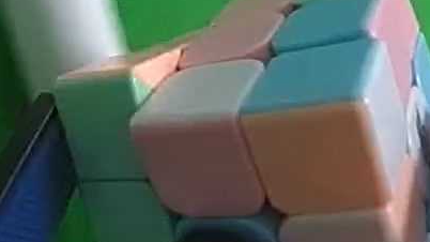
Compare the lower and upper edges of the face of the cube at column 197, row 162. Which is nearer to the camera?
Upper
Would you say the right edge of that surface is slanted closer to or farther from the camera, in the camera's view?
Closer
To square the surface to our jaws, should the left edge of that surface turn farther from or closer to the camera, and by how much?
Turn it 17 degrees closer to the camera
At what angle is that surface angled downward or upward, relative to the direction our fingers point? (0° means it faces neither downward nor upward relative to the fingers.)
0 degrees
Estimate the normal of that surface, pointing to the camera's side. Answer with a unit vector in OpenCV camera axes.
(-0.34, 0.51, -0.79)
